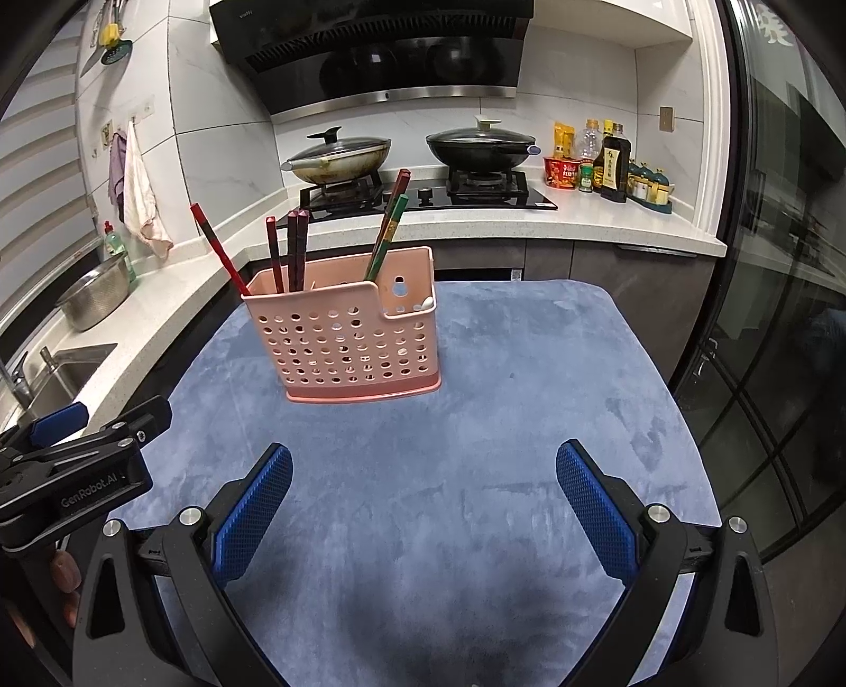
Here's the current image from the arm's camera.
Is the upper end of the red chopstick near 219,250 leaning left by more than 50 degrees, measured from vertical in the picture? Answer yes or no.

No

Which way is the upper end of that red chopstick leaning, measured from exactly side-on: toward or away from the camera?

Toward the camera

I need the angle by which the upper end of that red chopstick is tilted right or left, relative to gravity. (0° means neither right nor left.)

11 degrees left

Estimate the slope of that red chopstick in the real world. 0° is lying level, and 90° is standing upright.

78 degrees

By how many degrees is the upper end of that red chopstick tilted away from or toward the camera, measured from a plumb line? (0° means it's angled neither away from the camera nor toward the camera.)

2 degrees away from the camera

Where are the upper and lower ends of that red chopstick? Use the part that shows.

192,203 and 248,296

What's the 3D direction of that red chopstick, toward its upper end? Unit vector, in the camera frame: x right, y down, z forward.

[-0.26, -0.69, -0.67]

